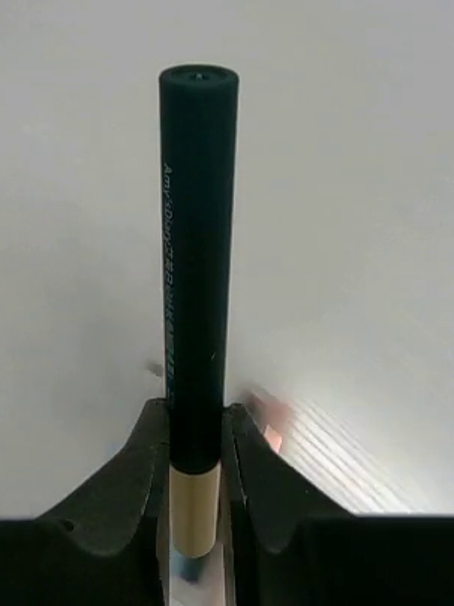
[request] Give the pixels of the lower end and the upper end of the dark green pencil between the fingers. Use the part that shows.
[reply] 195,561 and 197,65
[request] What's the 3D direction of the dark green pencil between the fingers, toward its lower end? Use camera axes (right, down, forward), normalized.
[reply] x=-0.03, y=0.84, z=0.55
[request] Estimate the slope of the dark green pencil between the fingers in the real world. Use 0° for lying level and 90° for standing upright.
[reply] 42 degrees.
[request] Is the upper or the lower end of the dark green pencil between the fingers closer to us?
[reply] The upper end.
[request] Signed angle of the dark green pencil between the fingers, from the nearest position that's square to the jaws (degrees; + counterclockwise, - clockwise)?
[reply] -1
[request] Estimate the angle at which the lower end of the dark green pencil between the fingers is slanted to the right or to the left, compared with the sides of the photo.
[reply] 0 degrees.
